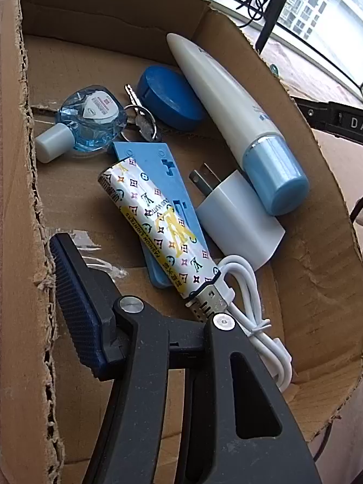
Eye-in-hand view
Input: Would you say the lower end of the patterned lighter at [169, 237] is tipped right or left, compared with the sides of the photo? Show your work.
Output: Ends: lower [220, 313]; upper [111, 164]
Result: right
